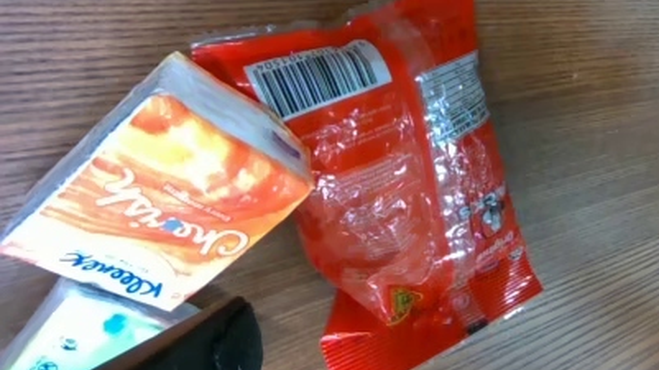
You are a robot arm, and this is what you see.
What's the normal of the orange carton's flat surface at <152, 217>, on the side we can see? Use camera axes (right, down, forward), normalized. x=0.01, y=0.55, z=-0.83
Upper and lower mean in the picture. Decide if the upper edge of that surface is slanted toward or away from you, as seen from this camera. toward
